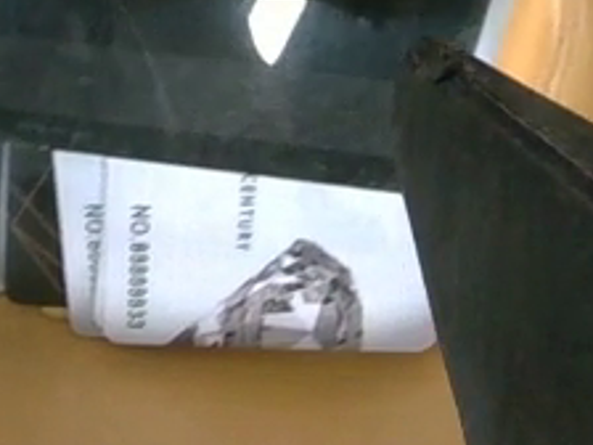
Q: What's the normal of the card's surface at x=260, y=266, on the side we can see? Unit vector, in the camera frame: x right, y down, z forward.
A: [0.10, 0.62, -0.78]
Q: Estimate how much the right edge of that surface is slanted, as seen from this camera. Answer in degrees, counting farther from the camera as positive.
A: 5
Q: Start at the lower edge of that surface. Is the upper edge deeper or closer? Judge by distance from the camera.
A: Closer.
